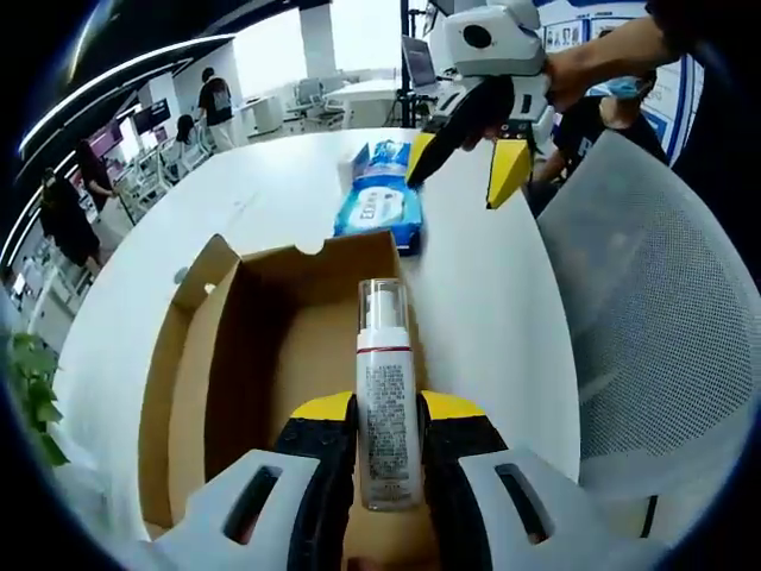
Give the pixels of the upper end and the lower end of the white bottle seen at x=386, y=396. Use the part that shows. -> x=380, y=279 and x=394, y=510
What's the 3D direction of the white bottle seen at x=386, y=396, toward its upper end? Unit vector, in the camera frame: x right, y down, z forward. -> x=-0.04, y=-0.83, z=0.55
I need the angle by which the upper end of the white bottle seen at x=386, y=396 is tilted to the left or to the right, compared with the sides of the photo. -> 3 deg to the left
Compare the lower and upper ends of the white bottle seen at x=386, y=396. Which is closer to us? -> the lower end
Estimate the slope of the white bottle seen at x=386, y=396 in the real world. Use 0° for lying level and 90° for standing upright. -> 6 deg
